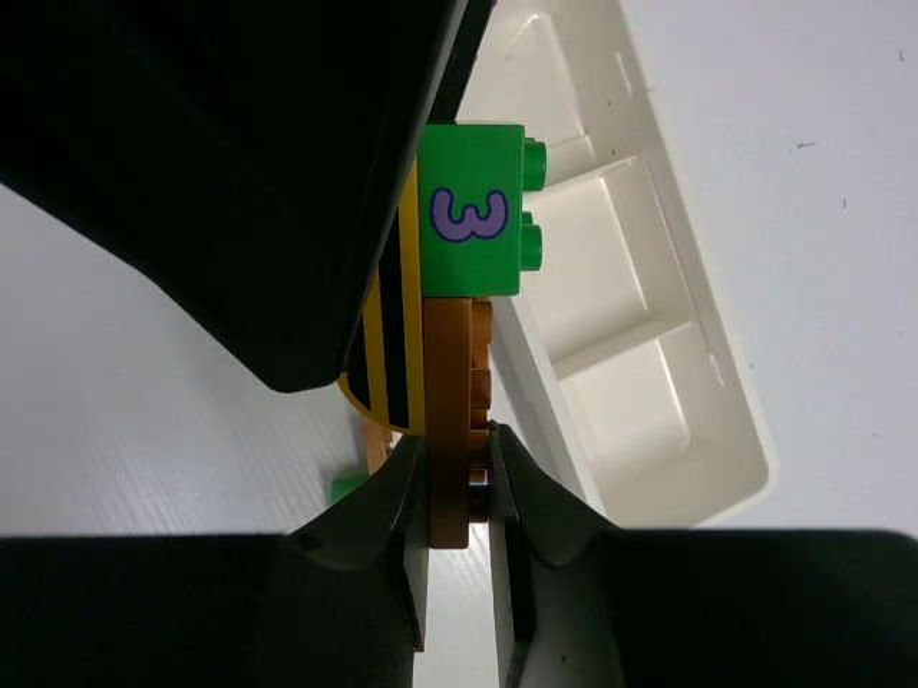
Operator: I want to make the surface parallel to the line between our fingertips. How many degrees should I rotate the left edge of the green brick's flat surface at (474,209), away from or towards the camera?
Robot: Turn it away from the camera by 1°
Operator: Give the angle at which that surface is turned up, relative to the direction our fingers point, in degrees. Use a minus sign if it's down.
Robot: 27
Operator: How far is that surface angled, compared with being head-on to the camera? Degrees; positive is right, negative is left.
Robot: 2
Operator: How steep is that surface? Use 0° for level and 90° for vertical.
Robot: 21°
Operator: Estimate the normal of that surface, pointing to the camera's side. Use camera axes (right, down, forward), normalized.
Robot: [0.01, 0.36, -0.93]
